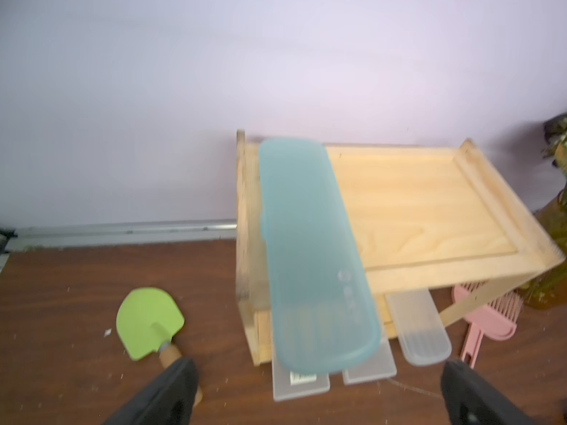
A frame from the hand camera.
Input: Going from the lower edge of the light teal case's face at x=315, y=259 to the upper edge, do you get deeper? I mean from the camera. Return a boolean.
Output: True
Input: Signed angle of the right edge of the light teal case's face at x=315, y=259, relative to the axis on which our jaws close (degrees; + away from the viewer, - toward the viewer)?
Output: 9
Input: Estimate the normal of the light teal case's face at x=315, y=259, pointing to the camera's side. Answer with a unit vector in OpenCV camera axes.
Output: x=0.03, y=-0.59, z=-0.81
